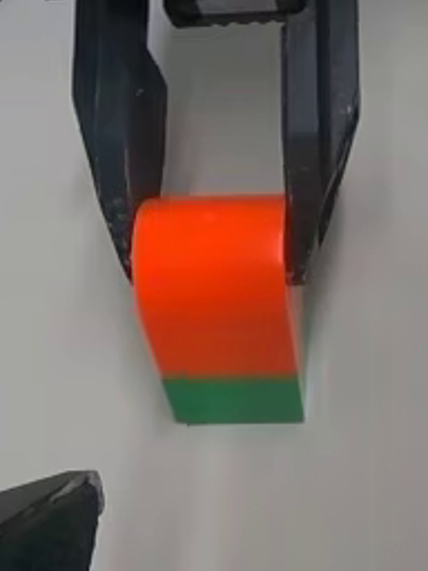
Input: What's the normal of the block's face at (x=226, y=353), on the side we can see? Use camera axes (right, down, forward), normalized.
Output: [-0.06, 0.72, -0.69]
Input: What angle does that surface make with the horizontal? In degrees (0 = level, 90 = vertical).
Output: 87°
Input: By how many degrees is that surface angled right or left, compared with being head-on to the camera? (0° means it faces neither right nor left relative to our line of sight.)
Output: Left by 4°
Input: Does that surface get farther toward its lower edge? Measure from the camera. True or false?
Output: True
